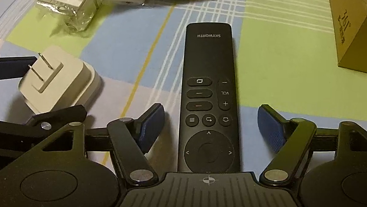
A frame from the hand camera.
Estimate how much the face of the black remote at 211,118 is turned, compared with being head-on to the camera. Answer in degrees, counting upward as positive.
26
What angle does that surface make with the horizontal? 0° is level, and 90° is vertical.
5°
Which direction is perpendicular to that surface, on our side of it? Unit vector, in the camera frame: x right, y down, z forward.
(-0.05, -0.50, -0.86)
